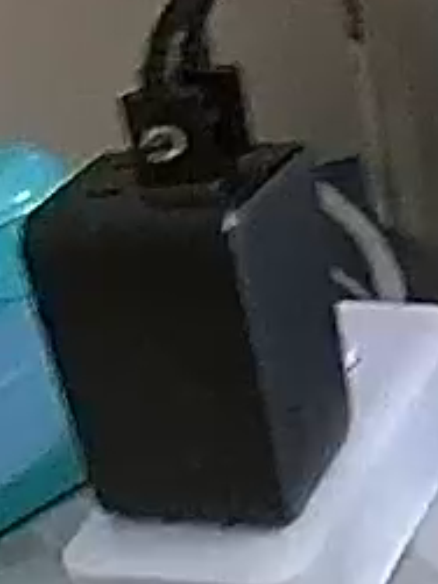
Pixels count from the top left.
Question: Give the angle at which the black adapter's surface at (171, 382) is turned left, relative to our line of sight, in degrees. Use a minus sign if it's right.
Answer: 19

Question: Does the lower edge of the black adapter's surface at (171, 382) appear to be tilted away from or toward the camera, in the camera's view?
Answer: away from the camera

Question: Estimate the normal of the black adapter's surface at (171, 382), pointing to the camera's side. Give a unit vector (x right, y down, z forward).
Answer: [-0.27, 0.46, -0.85]

